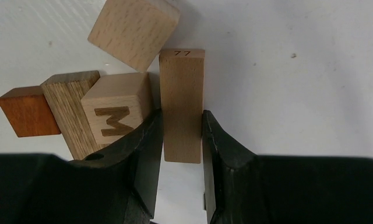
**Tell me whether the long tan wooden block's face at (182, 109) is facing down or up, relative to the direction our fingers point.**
Up

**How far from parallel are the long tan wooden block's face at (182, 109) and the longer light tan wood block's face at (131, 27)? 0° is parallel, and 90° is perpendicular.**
4°

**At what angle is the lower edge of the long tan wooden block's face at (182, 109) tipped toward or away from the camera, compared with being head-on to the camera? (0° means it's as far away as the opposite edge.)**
Away from the camera by 33°

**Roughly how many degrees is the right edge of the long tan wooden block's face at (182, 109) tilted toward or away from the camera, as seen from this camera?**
Toward the camera by 5°

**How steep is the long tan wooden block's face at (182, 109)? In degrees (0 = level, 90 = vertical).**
0°

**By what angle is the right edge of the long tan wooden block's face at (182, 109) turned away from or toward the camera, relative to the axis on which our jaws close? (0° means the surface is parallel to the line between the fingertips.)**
Toward the camera by 1°

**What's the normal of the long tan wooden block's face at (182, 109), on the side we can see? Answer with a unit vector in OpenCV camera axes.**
(-0.05, 0.55, -0.84)

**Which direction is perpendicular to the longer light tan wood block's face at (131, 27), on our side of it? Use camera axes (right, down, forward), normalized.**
(0.01, 0.52, -0.86)

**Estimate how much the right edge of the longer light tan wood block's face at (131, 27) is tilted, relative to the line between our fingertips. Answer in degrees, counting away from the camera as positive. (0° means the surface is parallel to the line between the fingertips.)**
2

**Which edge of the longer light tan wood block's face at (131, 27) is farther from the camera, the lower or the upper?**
The lower edge

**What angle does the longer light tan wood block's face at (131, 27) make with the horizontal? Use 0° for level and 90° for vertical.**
4°

